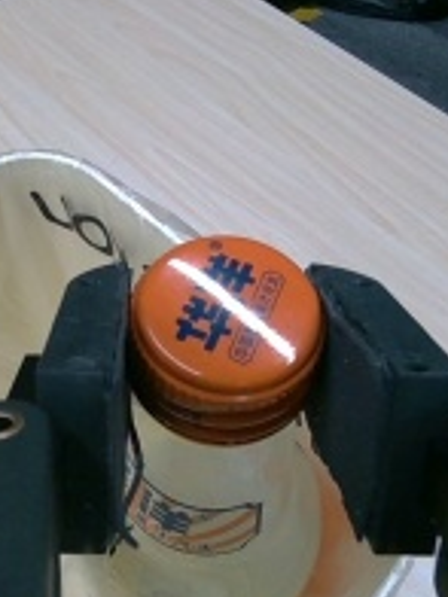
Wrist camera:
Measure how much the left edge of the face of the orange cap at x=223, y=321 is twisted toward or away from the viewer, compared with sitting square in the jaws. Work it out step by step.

Normal (right, down, forward): [0.10, -0.55, -0.83]
Line between the fingertips: [0.99, 0.00, 0.10]
Result: toward by 1°

